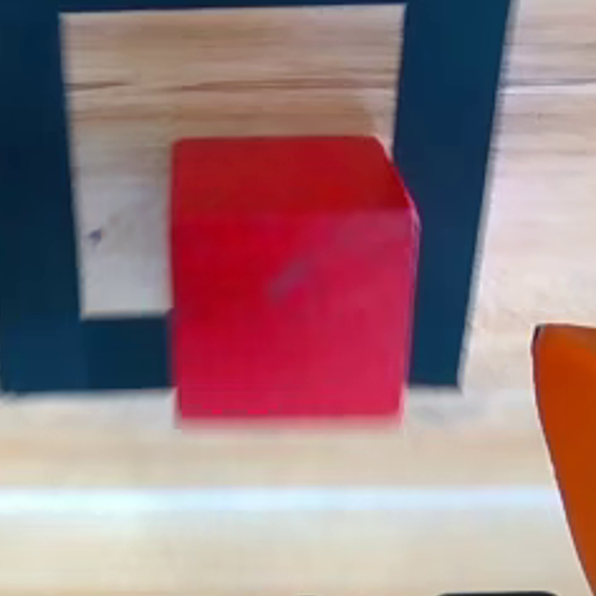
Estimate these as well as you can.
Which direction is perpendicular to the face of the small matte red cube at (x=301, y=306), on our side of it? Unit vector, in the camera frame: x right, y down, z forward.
(0.10, 0.45, -0.89)
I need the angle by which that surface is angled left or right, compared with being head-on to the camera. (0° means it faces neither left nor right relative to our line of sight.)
6° right.
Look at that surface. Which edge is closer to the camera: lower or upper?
Upper.
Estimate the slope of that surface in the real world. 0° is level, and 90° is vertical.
0°.
